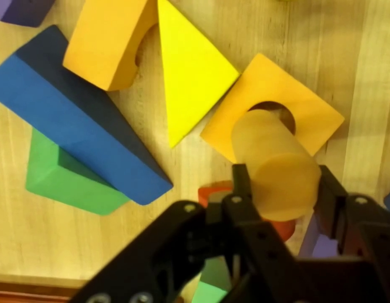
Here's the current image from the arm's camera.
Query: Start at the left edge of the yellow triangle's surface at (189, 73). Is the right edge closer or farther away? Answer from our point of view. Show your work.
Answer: Normal (right, down, forward): [-0.27, 0.25, -0.93]
Result: closer
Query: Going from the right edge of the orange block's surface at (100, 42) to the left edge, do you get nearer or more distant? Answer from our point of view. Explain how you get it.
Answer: Normal (right, down, forward): [-0.22, 0.27, -0.94]
Result: more distant
